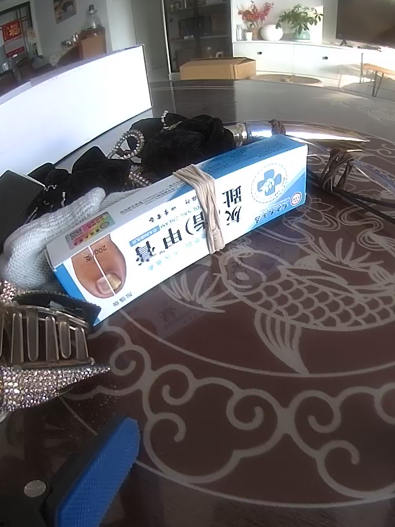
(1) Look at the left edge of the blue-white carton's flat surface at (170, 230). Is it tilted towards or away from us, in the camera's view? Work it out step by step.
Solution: Normal (right, down, forward): [0.50, 0.51, -0.70]
Result: towards us
